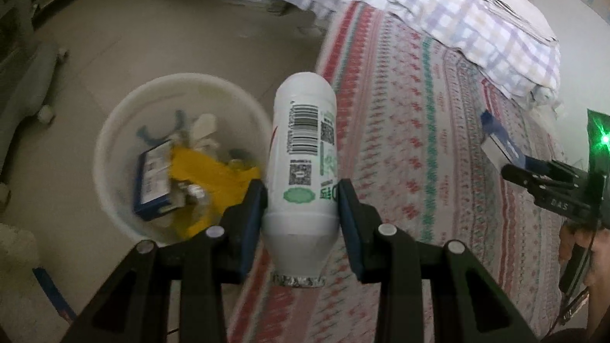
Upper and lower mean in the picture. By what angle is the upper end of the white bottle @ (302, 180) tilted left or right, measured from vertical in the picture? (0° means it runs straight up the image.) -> 3° right
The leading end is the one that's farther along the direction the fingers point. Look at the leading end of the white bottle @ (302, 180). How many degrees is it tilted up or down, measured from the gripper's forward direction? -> 45° up
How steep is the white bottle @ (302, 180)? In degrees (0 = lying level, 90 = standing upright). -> 2°
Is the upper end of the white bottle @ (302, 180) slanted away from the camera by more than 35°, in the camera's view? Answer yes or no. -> no
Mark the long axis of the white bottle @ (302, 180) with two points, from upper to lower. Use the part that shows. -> (307, 72) and (295, 286)
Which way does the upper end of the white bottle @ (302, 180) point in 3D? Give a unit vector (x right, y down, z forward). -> x=0.05, y=-0.94, z=0.33
